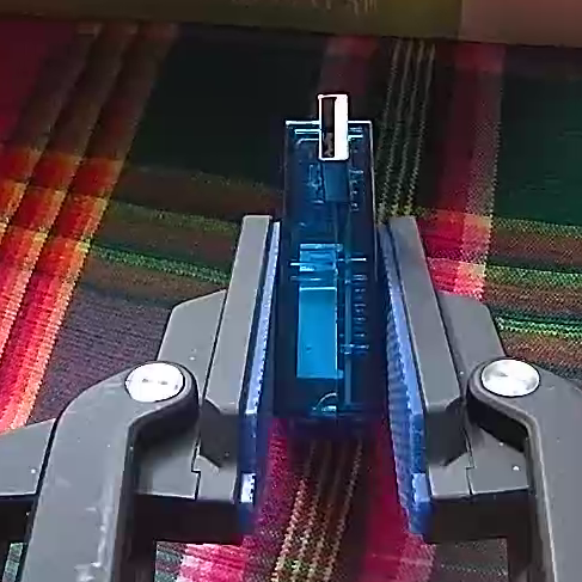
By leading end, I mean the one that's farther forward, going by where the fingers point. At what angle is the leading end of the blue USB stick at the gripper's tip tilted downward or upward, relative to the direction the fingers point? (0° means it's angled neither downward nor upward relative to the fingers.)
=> 46° upward
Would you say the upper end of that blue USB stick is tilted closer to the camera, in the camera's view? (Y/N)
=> N
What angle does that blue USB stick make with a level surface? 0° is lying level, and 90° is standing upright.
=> 11°
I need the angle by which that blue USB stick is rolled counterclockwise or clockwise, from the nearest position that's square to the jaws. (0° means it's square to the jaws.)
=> 1° counterclockwise
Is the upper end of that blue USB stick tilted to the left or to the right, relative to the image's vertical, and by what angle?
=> 1° to the left
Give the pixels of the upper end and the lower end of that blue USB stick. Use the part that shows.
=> (325, 94) and (329, 426)
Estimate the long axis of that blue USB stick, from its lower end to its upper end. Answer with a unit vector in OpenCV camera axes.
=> [0.00, -0.98, 0.18]
